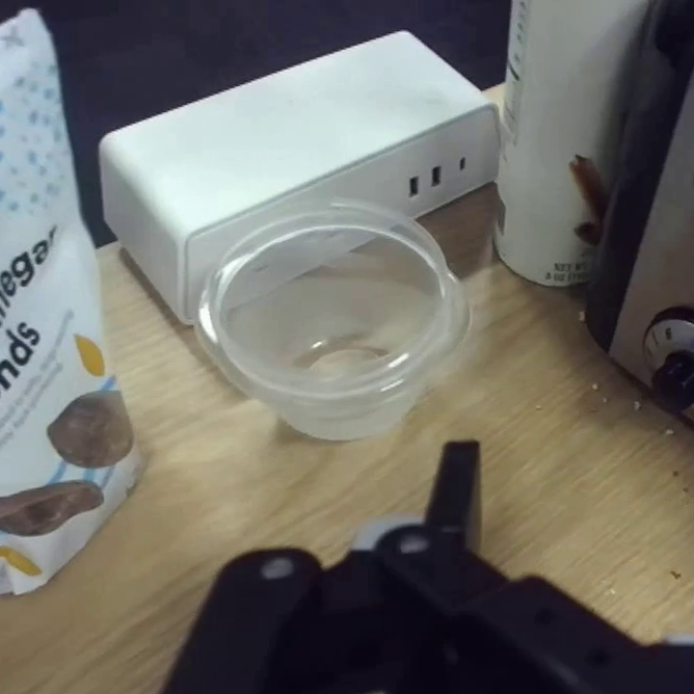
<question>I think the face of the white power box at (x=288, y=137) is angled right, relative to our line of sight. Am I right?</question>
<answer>Nope.</answer>
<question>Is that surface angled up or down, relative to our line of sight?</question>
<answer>Up.</answer>
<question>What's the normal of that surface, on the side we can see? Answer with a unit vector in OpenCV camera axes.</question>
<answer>x=-0.10, y=-0.60, z=-0.79</answer>
